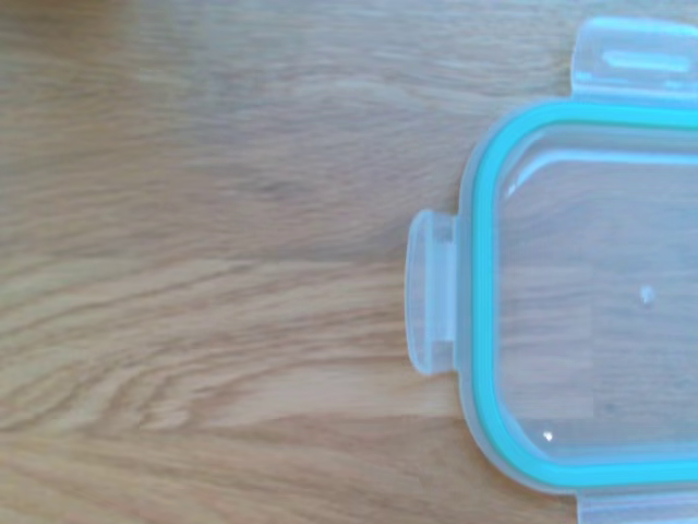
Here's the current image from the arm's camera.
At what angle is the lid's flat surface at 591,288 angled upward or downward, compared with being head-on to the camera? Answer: upward by 1 deg
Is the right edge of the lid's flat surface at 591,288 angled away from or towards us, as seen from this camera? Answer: away from us
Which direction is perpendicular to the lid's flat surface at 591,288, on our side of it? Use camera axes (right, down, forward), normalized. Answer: (0.19, -0.05, -0.98)
